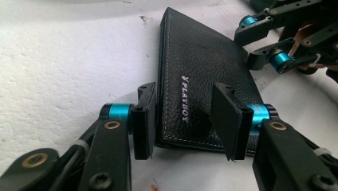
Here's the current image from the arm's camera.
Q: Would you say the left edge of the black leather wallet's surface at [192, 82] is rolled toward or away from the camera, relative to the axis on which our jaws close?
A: toward the camera
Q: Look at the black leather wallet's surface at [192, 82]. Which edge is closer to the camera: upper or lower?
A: the lower edge
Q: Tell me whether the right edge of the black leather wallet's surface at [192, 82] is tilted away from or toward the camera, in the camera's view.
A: away from the camera
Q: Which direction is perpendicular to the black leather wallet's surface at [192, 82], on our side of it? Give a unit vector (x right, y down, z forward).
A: [0.43, -0.47, -0.77]
